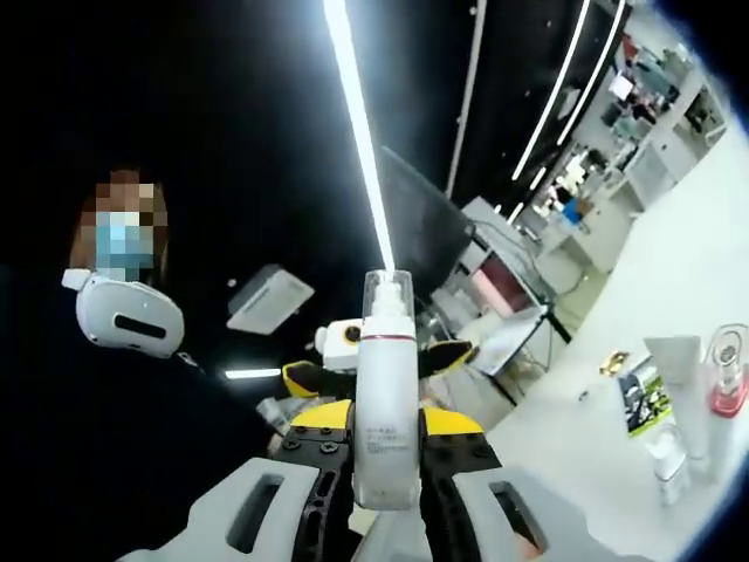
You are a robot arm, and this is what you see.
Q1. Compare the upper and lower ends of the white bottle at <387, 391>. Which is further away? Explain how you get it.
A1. Ends: lower <386, 510>; upper <389, 271>
Axis, upper to lower (right, down, forward): x=-0.04, y=0.82, z=-0.56
Result: The upper end.

